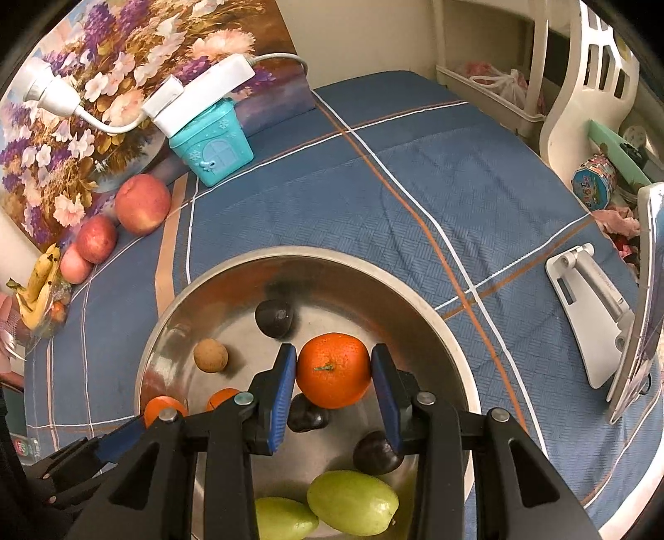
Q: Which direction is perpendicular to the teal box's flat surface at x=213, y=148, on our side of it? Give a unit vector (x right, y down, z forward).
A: [0.50, 0.74, -0.46]
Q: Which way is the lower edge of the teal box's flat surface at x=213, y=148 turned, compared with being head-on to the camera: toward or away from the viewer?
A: away
